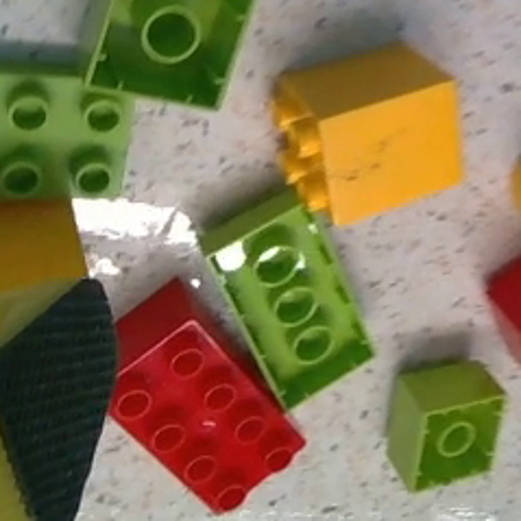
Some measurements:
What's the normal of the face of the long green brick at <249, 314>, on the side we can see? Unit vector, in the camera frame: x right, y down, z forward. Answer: (0.31, 0.51, -0.80)
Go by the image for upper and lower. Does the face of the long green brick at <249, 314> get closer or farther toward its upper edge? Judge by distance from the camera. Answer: closer
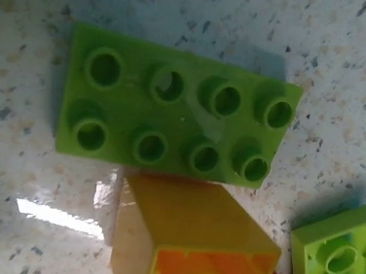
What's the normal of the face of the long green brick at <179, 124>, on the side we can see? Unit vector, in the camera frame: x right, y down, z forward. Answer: (0.30, 0.27, -0.91)
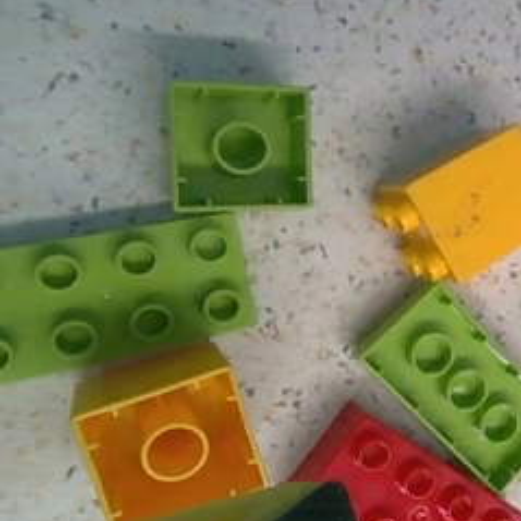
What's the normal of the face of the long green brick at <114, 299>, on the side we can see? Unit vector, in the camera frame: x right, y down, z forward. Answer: (0.13, 0.04, -0.99)
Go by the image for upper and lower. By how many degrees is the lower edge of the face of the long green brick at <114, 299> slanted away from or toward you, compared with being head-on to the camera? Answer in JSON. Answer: {"direction": "away", "degrees": 5}
